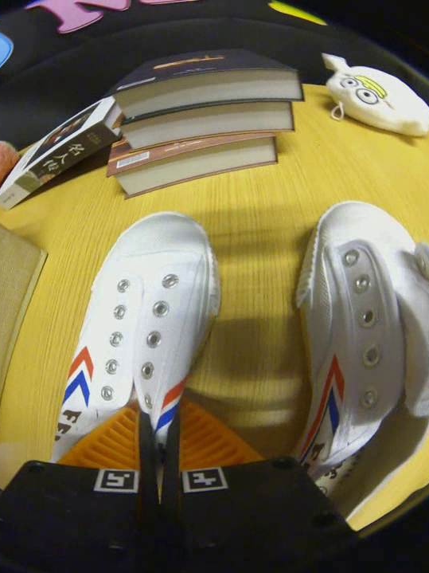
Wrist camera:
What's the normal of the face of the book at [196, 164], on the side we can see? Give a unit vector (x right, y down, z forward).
(0.13, 0.85, -0.51)
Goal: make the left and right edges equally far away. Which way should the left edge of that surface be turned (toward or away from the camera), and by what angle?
Turn it away from the camera by 8 degrees.
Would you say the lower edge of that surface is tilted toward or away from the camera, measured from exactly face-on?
Away.
